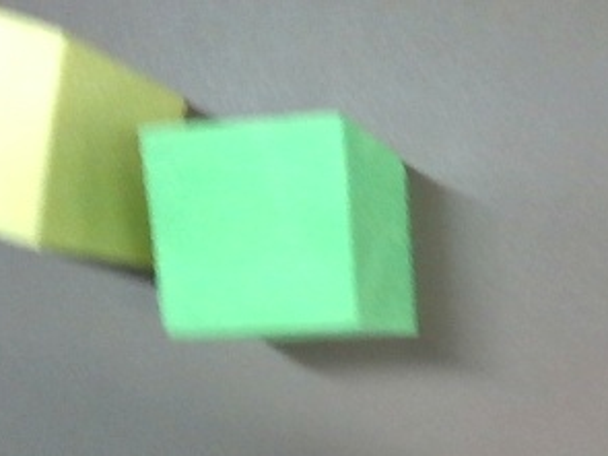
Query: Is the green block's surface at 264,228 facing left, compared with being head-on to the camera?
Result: Yes.
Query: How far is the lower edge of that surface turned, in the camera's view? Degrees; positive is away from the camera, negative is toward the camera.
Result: -8
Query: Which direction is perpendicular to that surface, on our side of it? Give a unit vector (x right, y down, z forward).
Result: x=-0.39, y=-0.13, z=-0.91
